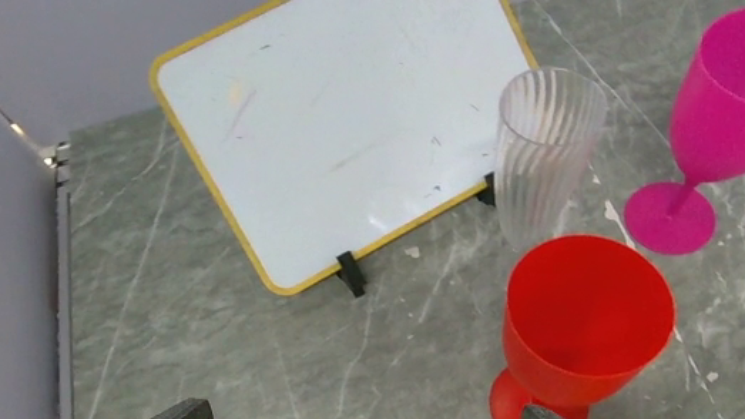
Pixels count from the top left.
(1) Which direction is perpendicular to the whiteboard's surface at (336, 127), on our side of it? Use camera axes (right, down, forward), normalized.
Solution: [0.19, -0.14, -0.97]
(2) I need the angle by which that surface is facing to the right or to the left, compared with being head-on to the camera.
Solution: 8 deg right
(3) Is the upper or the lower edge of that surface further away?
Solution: upper
